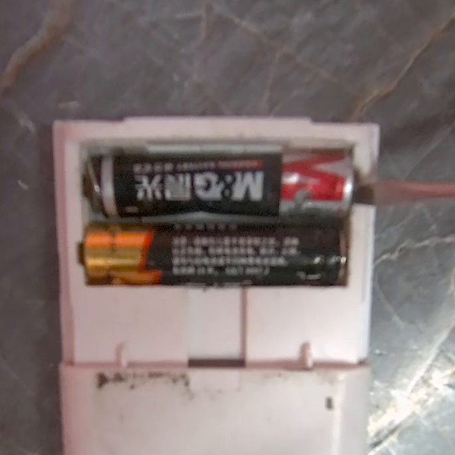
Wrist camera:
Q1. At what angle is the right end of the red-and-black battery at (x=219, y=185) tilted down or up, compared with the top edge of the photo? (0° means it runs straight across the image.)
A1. 0 degrees

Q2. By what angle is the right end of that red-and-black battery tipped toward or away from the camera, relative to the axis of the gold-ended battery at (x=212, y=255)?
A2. Toward the camera by 1 degree

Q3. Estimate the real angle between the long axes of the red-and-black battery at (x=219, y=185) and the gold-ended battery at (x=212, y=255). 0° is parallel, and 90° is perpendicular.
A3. 2 degrees

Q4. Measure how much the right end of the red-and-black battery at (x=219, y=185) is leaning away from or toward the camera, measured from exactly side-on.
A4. 0 degrees

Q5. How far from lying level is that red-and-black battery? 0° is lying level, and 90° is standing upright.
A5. 3 degrees

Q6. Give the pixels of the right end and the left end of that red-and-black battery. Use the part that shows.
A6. (x=354, y=186) and (x=85, y=184)

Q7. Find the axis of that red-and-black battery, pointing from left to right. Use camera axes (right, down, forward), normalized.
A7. [1.00, 0.01, 0.01]

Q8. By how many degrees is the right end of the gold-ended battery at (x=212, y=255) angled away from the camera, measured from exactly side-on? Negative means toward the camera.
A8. 0

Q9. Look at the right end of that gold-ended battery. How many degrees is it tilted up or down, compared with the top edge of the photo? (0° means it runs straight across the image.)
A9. Up by 1 degree

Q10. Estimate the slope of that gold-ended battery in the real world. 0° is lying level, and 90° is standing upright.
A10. 1 degree

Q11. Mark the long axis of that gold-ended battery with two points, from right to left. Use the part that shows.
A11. (x=346, y=252) and (x=78, y=258)

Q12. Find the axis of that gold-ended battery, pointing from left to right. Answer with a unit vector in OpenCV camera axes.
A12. [1.00, -0.02, 0.03]

